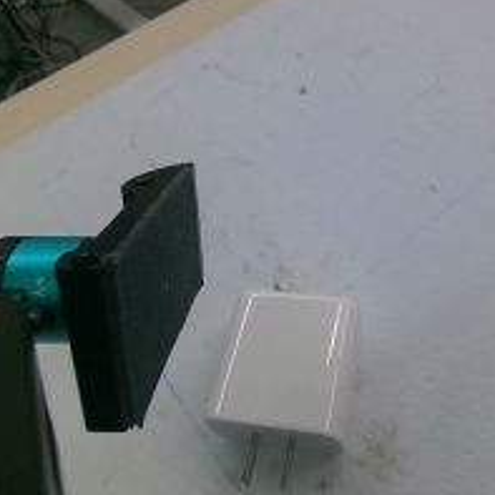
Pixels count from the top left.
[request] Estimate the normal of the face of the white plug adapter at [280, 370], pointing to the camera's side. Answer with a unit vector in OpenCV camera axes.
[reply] [-0.31, -0.54, -0.79]
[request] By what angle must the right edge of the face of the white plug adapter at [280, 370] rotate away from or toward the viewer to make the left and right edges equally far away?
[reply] Turn it away from the viewer by 16 degrees
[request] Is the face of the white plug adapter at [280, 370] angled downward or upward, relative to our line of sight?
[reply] Up
